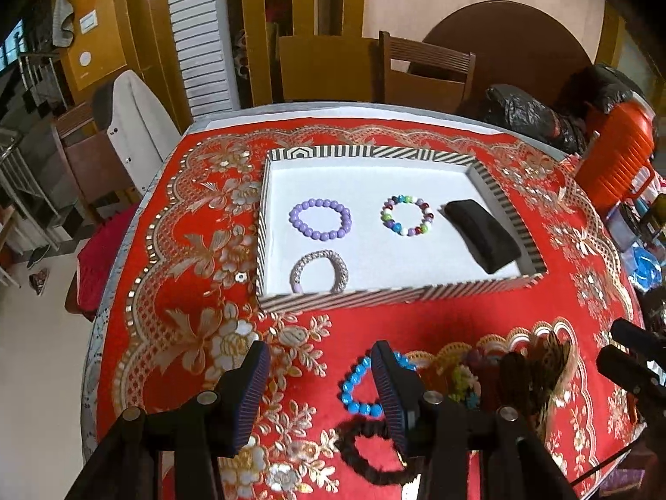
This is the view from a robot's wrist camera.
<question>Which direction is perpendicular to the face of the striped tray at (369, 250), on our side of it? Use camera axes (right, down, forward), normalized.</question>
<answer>(0.05, -0.60, -0.80)</answer>
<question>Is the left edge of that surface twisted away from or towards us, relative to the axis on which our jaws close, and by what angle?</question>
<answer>0 degrees</answer>
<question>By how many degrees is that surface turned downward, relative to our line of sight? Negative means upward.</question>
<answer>-37</answer>
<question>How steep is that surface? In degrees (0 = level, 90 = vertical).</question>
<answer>0 degrees</answer>
